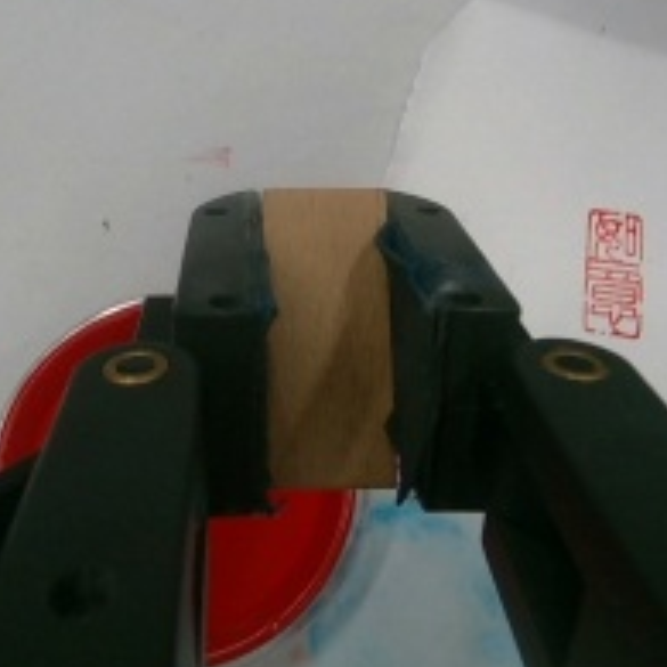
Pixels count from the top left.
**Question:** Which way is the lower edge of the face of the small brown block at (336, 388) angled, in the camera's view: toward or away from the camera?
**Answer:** Away

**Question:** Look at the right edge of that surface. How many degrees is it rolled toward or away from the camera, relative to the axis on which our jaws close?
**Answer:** Away by 2°

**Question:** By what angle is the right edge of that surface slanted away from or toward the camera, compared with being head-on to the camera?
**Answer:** Away by 6°

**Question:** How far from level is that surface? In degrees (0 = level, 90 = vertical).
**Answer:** 24°

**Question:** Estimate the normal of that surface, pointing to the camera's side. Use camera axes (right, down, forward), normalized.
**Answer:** x=0.11, y=0.10, z=-0.99

